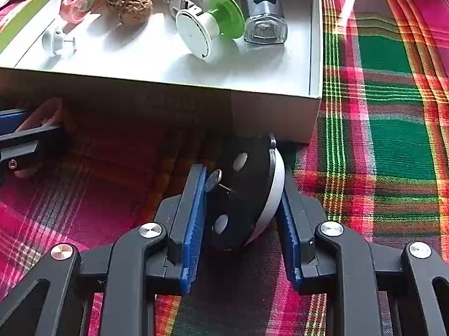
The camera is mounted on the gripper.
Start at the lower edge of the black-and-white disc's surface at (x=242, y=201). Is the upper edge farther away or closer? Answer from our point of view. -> farther away
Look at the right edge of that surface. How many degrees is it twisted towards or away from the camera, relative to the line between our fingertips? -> 49 degrees towards the camera
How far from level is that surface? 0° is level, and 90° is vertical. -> 46 degrees
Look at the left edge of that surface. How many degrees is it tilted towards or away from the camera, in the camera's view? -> 51 degrees away from the camera
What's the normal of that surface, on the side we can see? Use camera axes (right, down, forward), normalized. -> x=-0.78, y=-0.37, z=-0.51
